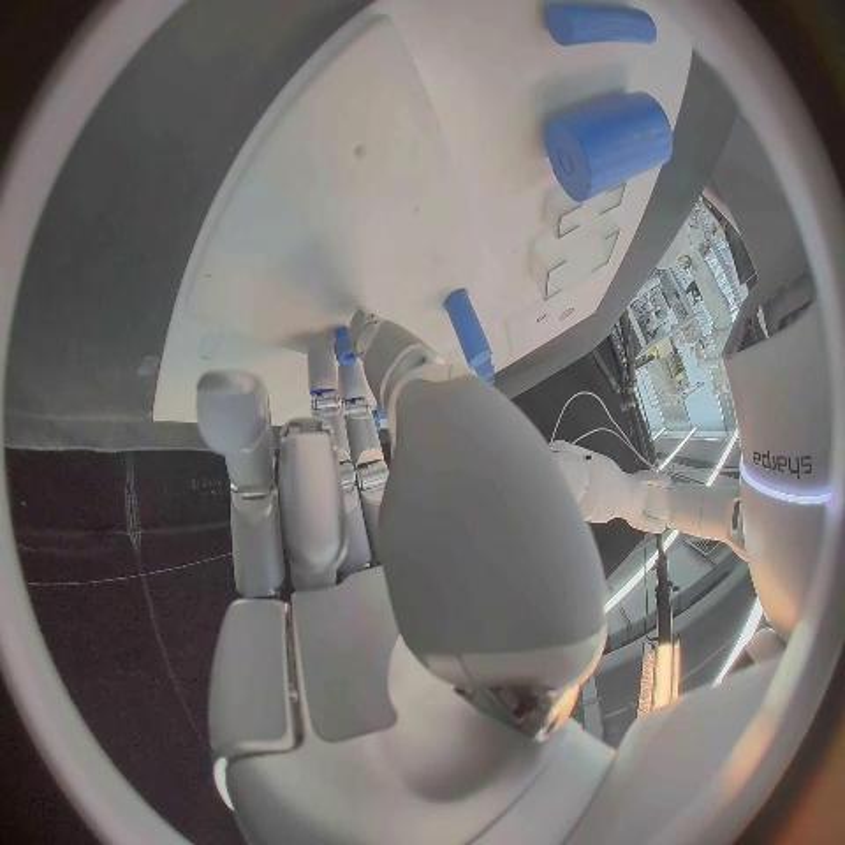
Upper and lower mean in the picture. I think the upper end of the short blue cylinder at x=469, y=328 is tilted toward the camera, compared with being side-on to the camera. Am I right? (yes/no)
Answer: No.
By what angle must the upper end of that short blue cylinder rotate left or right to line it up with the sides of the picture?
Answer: Turn it 22° right.
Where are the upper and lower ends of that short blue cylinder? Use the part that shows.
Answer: x=454, y=292 and x=483, y=364
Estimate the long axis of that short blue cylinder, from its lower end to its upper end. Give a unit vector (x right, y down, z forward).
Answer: x=-0.31, y=-0.91, z=0.26
